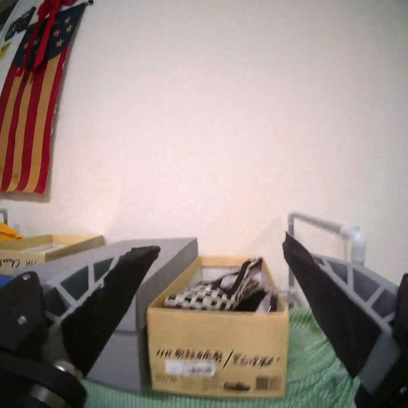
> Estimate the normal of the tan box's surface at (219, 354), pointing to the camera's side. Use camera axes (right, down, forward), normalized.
x=-0.12, y=-0.10, z=-0.99
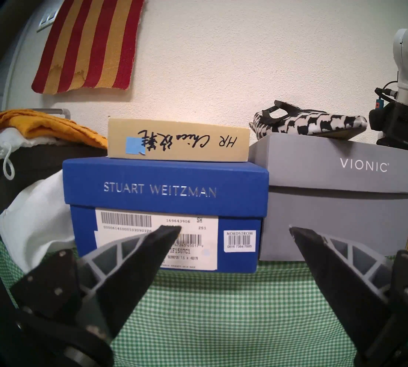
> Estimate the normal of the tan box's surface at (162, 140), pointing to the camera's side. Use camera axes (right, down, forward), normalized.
x=0.21, y=0.22, z=-0.95
